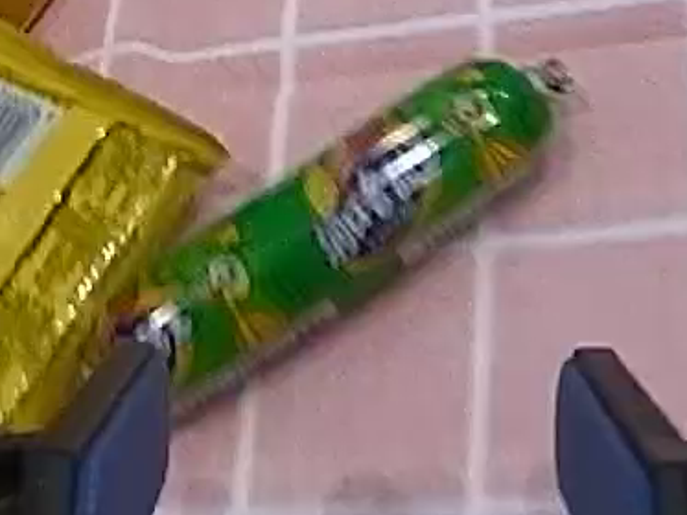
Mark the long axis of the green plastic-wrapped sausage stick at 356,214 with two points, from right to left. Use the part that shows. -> 563,70 and 147,355
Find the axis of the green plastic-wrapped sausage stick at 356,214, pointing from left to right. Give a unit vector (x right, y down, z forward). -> [0.82, -0.57, 0.03]
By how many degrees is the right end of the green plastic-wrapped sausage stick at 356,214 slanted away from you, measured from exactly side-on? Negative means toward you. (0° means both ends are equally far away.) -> 3
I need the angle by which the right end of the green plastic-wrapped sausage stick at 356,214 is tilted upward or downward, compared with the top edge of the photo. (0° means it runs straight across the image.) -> upward by 34 degrees
